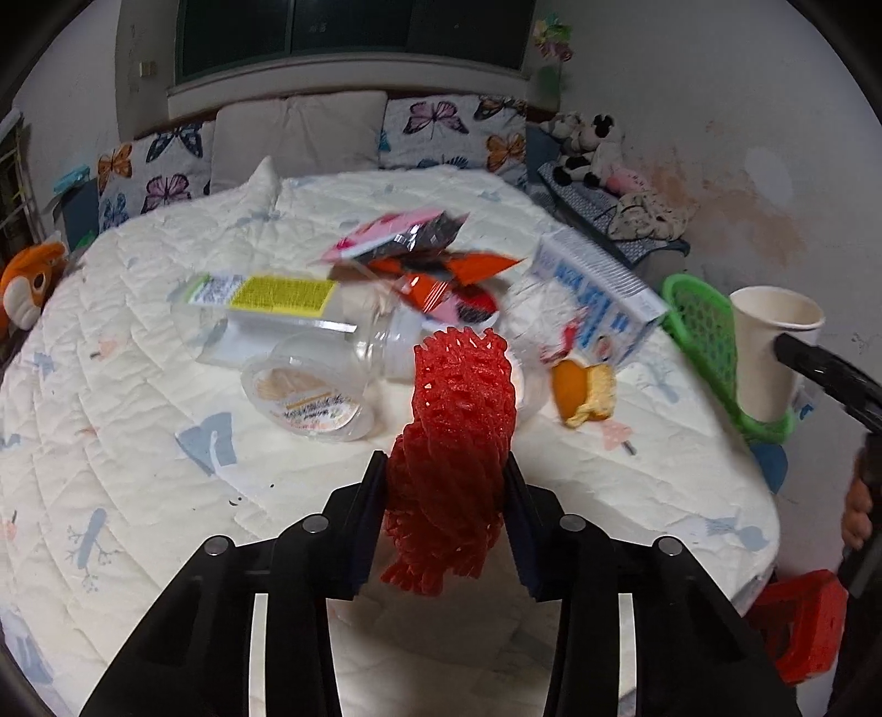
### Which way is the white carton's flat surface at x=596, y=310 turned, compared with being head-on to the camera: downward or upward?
down

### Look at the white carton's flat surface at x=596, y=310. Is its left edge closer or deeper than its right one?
deeper

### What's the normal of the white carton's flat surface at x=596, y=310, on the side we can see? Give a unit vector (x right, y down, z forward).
[-0.83, 0.36, -0.43]

